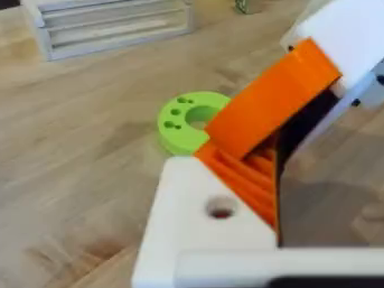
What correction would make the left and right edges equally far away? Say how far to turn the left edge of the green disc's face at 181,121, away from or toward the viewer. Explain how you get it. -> Normal (right, down, forward): (0.04, -0.68, -0.73)
Result: Turn it away from the viewer by 2 degrees
